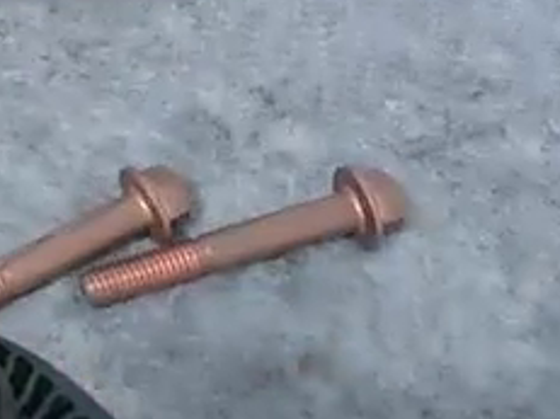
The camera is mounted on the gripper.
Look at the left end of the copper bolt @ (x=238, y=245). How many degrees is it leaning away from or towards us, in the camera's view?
17° towards us
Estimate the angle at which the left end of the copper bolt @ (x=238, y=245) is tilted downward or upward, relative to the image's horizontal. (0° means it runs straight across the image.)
18° downward
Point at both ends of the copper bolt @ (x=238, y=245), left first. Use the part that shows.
(x=84, y=294) and (x=404, y=192)
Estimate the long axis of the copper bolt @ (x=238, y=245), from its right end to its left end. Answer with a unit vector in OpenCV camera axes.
x=-0.90, y=0.31, z=-0.32
